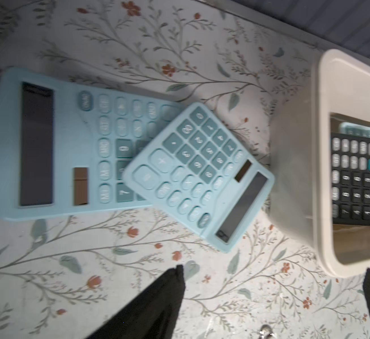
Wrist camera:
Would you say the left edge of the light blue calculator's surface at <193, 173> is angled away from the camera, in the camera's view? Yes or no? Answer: No.
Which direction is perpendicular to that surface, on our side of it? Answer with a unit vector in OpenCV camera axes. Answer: [0.15, -0.04, -0.99]
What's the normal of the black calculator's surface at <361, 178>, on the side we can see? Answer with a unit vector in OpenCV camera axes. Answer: [-0.19, -0.11, -0.98]
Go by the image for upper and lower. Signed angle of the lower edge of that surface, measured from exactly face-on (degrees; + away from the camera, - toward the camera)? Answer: -5
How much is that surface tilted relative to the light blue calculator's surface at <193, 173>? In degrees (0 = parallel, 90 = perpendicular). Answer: 20°.
